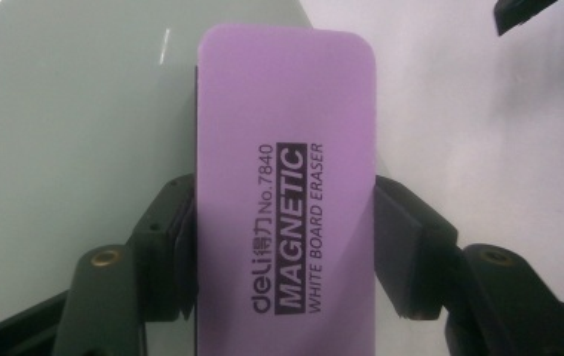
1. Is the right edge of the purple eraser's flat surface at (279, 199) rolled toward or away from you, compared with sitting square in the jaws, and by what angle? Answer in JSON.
{"direction": "away", "degrees": 6}
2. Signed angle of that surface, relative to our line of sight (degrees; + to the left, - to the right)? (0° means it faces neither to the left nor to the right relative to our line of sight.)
-12
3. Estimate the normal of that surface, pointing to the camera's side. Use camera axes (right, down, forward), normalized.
(0.21, -0.03, -0.98)
